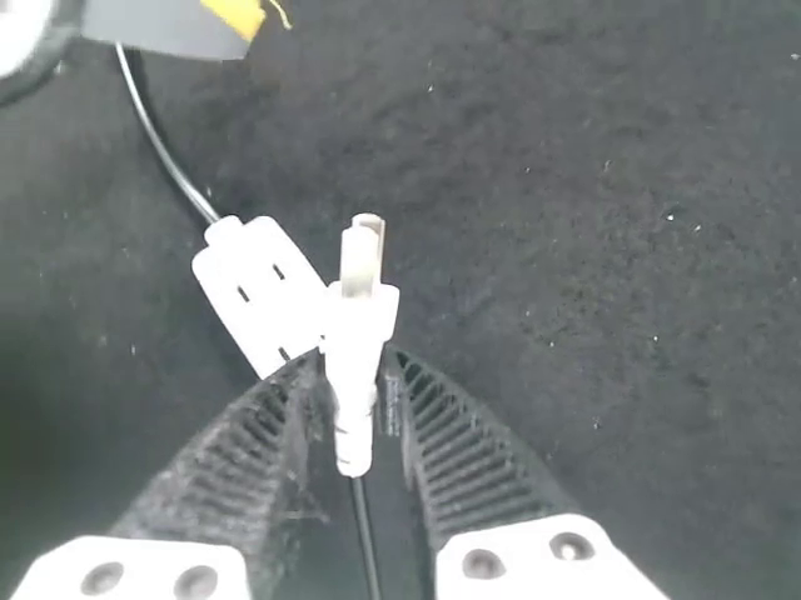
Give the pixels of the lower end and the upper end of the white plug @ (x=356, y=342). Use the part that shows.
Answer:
(x=348, y=476) and (x=364, y=214)
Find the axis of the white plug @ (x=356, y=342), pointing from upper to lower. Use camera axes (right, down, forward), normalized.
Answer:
x=-0.08, y=0.89, z=0.45
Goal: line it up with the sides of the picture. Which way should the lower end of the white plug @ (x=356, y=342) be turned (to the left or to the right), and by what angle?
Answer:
turn it 3 deg to the right
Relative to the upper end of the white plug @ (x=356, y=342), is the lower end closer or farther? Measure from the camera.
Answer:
farther
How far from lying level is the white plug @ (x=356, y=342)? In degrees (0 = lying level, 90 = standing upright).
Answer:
36 deg
